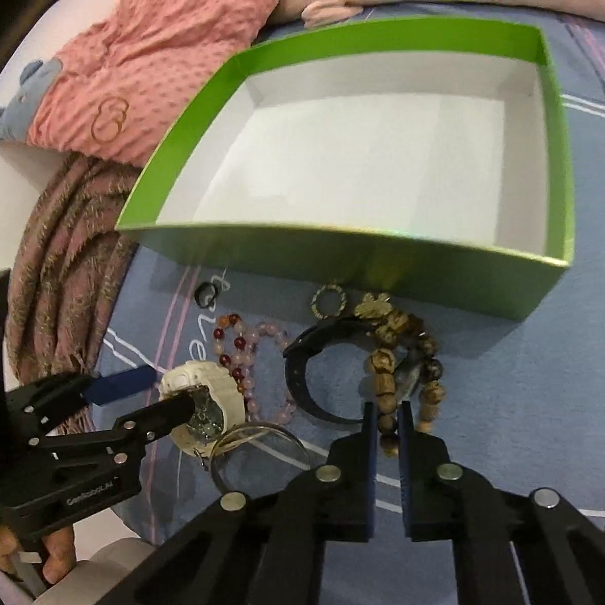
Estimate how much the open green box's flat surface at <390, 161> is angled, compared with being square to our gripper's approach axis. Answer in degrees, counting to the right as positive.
-13
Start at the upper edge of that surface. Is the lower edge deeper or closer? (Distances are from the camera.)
closer
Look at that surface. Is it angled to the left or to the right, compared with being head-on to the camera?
to the left
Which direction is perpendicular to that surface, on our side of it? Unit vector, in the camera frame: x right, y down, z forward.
x=-0.45, y=-0.28, z=-0.85
